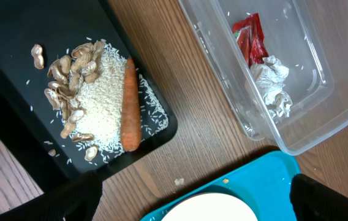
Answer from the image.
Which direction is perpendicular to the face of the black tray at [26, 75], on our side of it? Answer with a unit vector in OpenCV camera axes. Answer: x=0.04, y=0.11, z=-0.99
